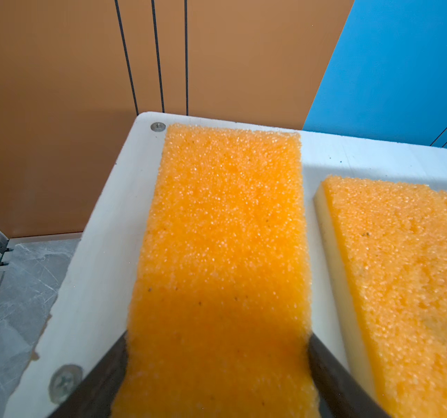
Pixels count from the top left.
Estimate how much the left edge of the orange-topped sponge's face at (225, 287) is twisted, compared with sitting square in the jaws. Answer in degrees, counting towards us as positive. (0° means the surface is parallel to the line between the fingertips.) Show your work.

Normal (right, down, forward): x=0.03, y=-0.41, z=-0.91
Line between the fingertips: x=1.00, y=0.00, z=0.03
Result: 0

